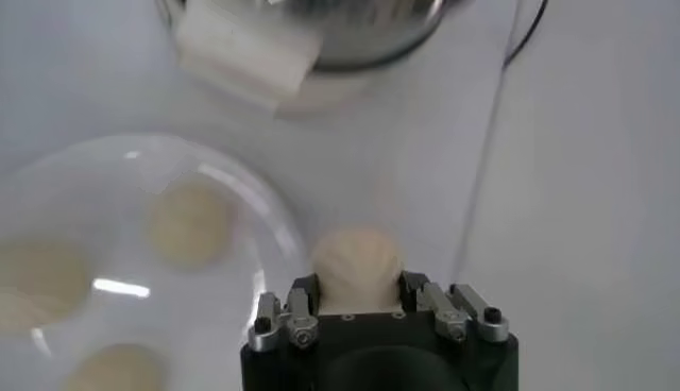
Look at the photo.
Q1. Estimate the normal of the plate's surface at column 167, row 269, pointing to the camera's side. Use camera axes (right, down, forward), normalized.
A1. [0.35, -0.04, -0.94]

